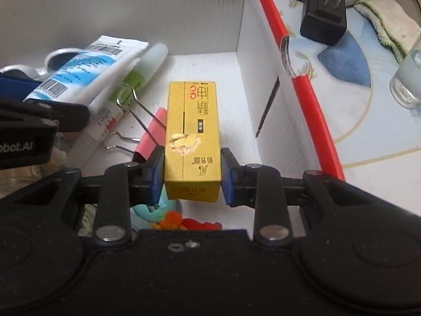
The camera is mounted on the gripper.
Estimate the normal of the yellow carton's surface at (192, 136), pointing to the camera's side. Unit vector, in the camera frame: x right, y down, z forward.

[0.05, -0.44, -0.89]

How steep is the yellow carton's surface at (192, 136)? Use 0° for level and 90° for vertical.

4 degrees

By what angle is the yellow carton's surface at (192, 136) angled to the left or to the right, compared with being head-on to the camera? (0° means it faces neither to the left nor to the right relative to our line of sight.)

0 degrees

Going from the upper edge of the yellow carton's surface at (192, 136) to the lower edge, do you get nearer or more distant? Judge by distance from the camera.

Nearer

